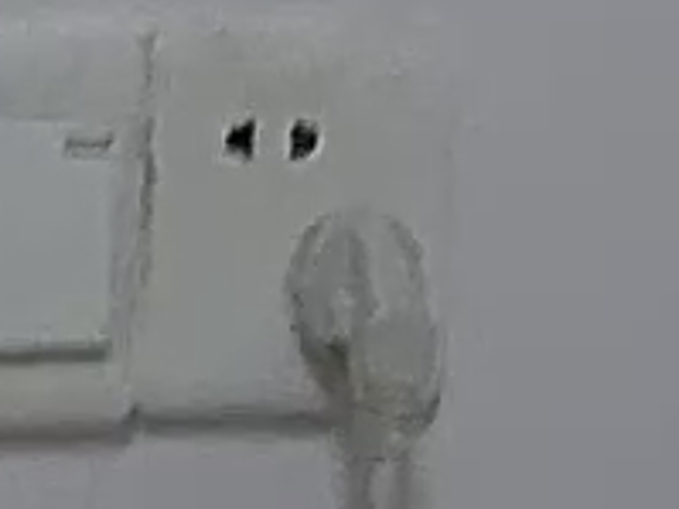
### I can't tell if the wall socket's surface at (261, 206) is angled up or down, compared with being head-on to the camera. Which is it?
Down.

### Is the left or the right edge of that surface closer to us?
Left.

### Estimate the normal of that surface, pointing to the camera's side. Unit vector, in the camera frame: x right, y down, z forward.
x=0.50, y=0.19, z=-0.84

